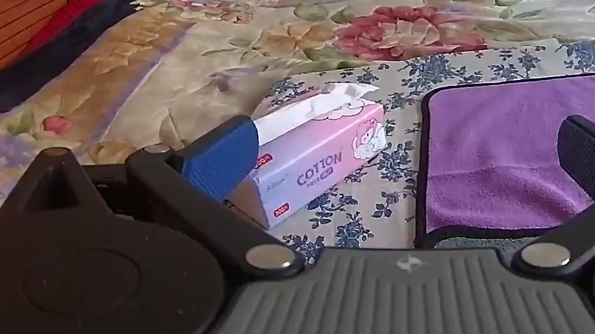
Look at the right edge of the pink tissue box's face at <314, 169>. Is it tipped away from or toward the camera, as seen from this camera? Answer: away
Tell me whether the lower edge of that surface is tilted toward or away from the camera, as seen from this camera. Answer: away
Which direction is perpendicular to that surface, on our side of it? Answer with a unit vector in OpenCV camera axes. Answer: x=0.63, y=0.34, z=-0.70
